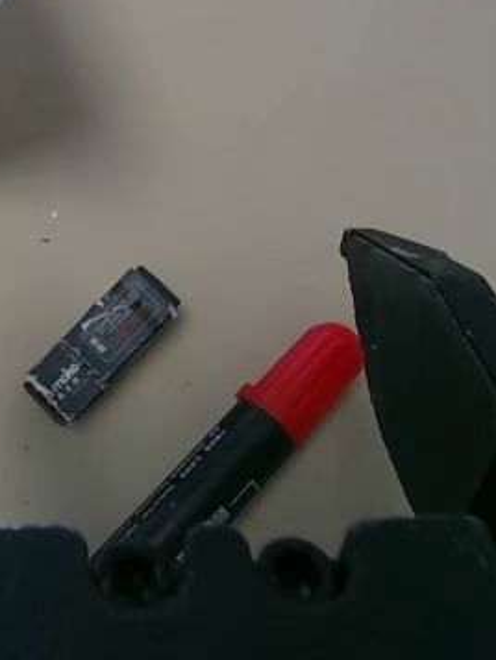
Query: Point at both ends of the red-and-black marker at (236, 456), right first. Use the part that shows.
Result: (359, 338) and (108, 577)
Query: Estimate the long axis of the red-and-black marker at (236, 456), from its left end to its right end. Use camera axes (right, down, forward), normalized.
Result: [0.69, -0.63, 0.35]
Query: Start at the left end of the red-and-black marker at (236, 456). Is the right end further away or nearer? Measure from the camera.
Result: Further away
